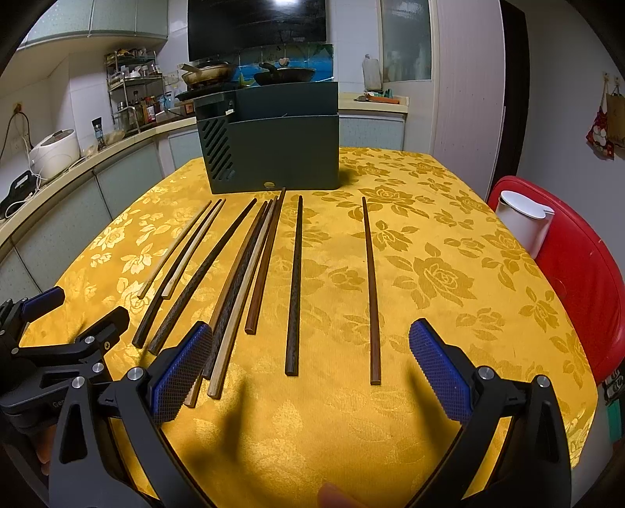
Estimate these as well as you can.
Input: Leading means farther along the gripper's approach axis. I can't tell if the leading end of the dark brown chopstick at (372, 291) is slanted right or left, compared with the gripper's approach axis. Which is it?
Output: Right
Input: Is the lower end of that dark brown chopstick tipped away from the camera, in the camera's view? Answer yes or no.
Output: No
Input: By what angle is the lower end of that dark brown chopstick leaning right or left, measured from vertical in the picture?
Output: 4° right
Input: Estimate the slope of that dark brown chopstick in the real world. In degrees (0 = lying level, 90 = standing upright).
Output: 0°
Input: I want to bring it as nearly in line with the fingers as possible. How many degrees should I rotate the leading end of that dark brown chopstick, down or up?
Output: Turn it 24° down
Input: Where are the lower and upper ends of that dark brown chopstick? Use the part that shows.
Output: (375, 385) and (363, 196)
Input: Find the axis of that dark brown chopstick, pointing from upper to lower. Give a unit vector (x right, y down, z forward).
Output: [-0.13, 0.61, -0.78]
